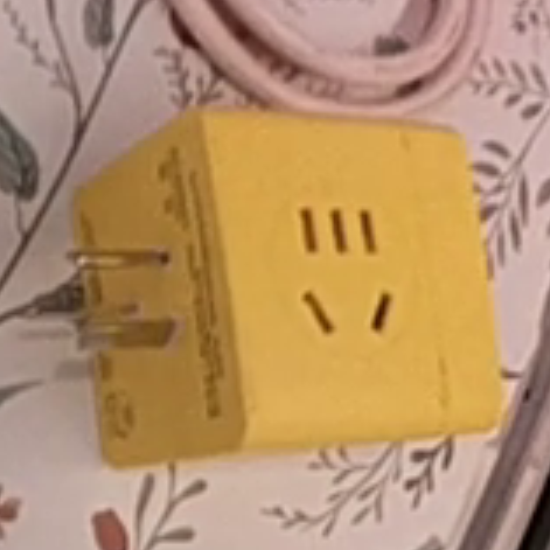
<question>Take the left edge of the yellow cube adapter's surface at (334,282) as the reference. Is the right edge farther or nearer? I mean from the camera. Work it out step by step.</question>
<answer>Normal (right, down, forward): x=0.53, y=-0.20, z=-0.83
Result: farther</answer>
